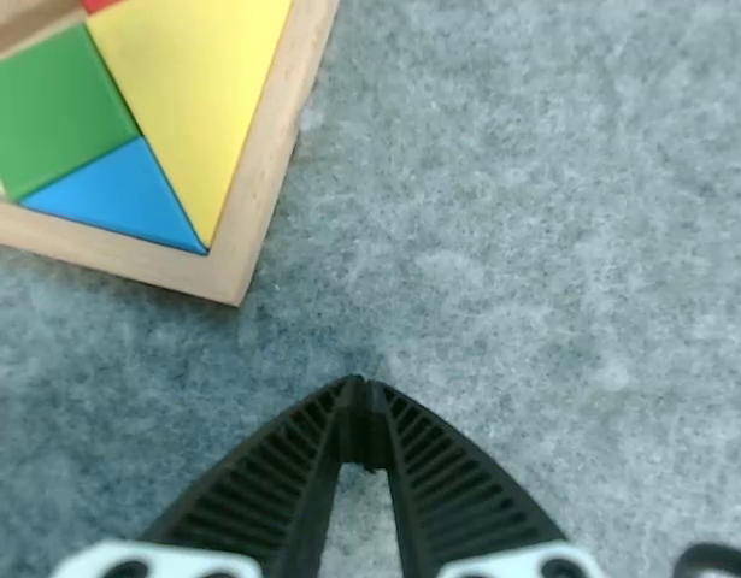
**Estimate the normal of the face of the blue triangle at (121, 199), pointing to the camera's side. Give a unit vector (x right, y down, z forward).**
(-0.03, -0.15, -0.99)

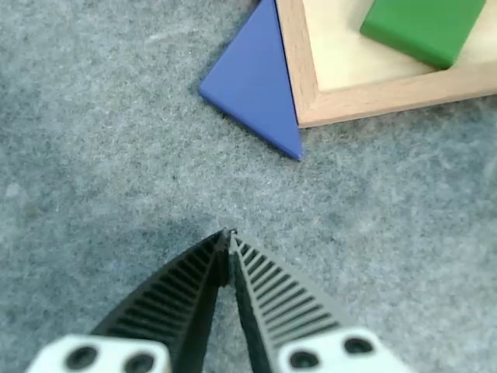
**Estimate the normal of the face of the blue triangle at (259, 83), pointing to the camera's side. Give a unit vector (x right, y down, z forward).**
(-0.07, -0.09, -0.99)

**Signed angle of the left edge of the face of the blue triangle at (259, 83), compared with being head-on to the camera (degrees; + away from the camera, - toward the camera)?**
2

